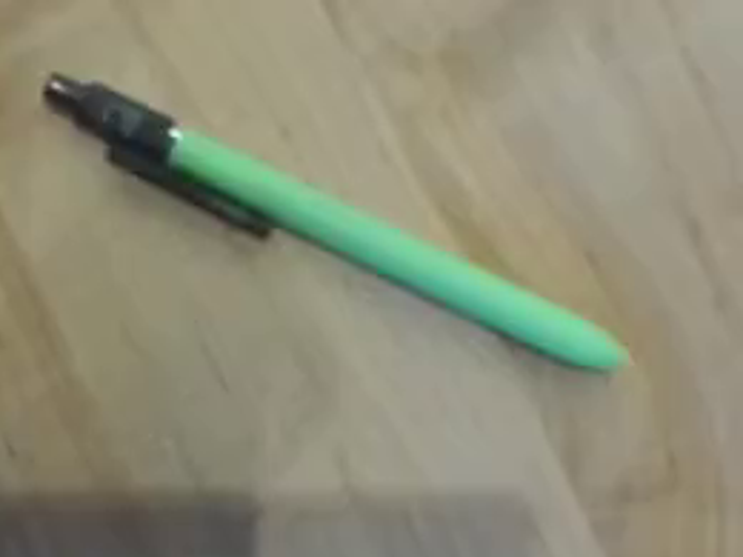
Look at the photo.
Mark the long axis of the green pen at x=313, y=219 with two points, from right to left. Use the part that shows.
x=627, y=361 and x=41, y=97
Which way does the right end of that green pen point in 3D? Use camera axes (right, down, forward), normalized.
[0.86, 0.46, 0.22]
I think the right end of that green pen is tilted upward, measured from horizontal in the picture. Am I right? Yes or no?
no
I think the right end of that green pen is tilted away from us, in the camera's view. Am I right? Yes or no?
yes
